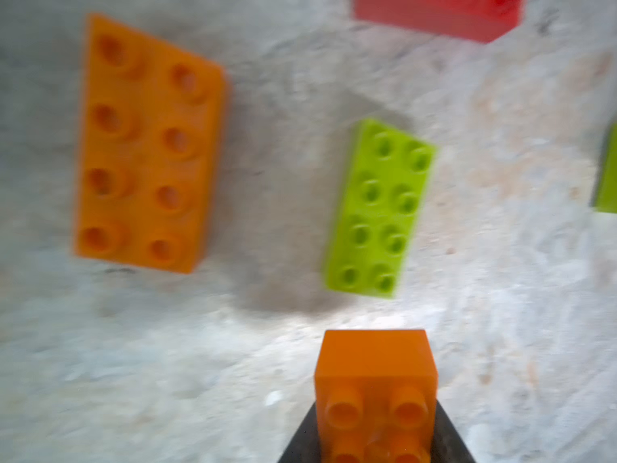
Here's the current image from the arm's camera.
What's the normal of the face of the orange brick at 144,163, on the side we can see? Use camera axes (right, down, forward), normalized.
x=0.08, y=0.20, z=-0.98

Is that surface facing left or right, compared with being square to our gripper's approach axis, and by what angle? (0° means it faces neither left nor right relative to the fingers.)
right by 18°

